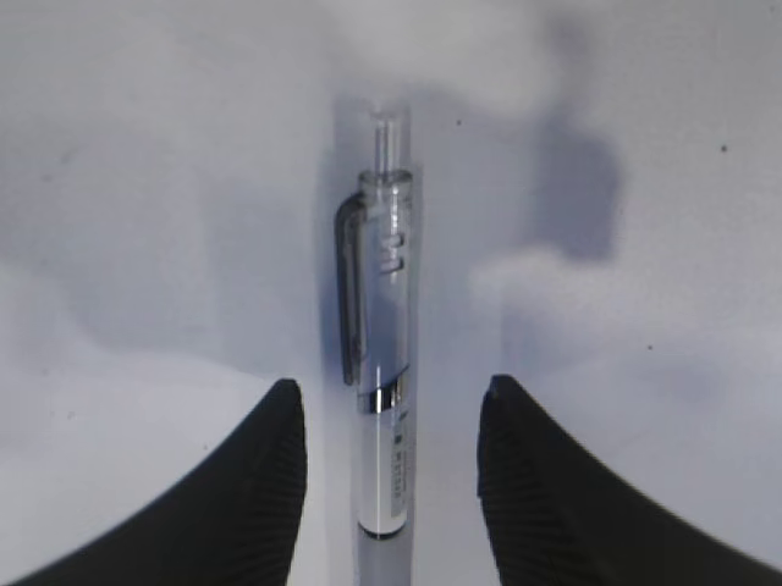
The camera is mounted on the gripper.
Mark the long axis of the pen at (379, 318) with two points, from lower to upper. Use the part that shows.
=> (379, 538) and (379, 112)
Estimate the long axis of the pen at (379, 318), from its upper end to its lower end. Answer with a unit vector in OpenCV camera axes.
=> x=-0.01, y=0.94, z=0.34
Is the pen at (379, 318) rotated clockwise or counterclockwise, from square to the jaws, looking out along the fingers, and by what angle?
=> 0°
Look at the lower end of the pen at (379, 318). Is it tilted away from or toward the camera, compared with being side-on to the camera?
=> away from the camera
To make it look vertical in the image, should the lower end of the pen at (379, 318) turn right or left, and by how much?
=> 0°
